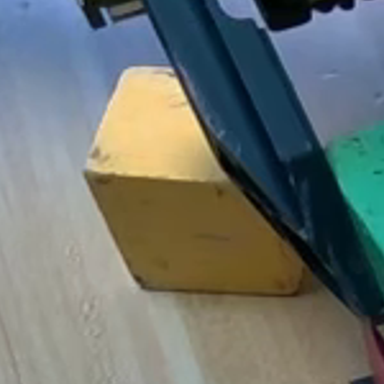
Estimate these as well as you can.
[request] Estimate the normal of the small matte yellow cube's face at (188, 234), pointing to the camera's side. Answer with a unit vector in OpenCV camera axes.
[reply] (-0.24, 0.69, -0.69)
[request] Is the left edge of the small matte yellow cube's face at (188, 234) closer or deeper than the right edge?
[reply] deeper
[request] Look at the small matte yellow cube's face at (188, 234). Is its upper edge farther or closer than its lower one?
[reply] closer
